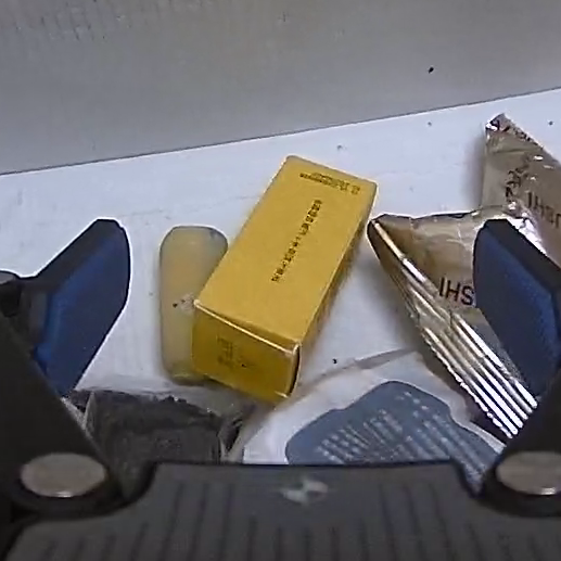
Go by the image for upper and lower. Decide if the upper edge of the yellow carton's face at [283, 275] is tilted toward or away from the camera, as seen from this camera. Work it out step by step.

Normal (right, down, forward): (0.20, -0.56, -0.80)
Result: away from the camera

